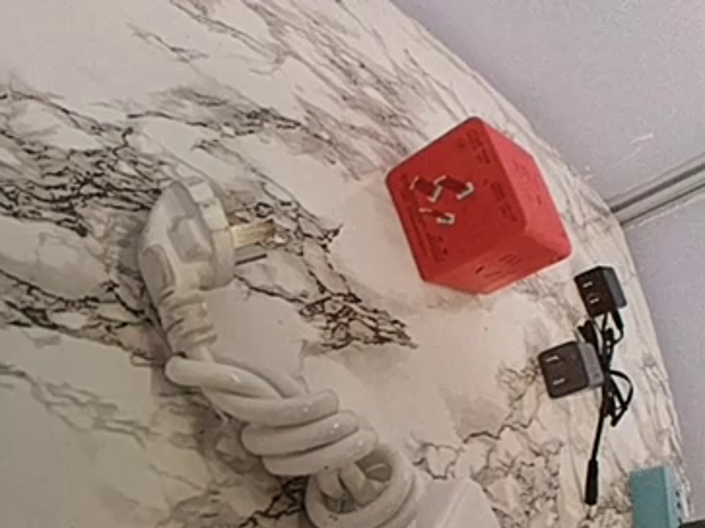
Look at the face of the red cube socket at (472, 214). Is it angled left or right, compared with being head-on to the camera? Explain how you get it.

Normal (right, down, forward): x=-0.61, y=-0.07, z=-0.79
Result: Left.

